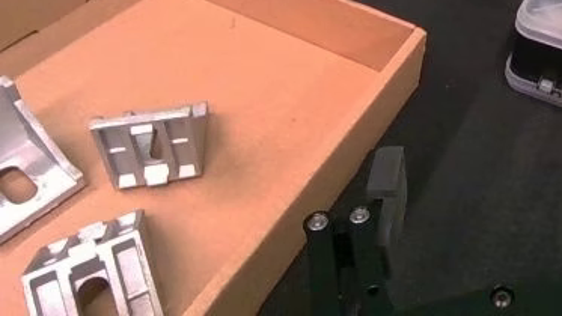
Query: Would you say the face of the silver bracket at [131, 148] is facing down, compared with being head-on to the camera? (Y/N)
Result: Y
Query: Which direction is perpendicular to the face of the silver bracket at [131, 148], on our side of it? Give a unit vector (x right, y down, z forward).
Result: x=0.09, y=0.79, z=-0.61
